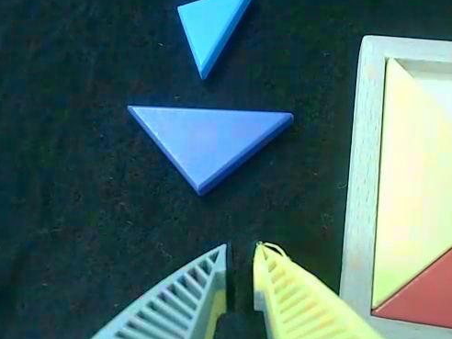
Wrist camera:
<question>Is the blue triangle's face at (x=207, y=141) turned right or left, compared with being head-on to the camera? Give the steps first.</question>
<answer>Normal (right, down, forward): [-0.12, -0.33, -0.94]
Result: Left.</answer>
